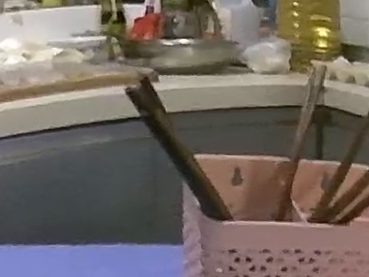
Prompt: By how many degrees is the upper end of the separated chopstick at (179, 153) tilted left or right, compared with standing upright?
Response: 27° left

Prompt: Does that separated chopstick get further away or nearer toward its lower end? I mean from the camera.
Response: further away

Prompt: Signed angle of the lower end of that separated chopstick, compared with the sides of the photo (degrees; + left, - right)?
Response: -33

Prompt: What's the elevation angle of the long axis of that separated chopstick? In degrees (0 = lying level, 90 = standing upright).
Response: 51°

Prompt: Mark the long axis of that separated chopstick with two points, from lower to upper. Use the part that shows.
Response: (223, 224) and (132, 85)

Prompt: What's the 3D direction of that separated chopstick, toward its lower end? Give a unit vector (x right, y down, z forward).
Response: [0.38, 0.63, 0.68]

